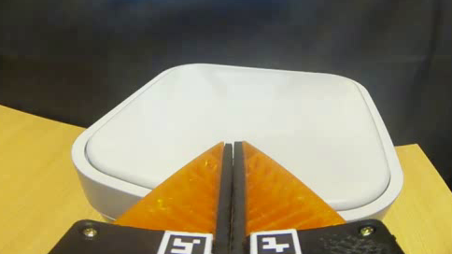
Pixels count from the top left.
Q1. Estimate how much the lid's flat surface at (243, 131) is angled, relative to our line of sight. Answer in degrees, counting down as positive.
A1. -55

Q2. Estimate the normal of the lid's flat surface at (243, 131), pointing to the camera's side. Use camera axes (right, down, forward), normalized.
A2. [0.04, -0.83, -0.56]

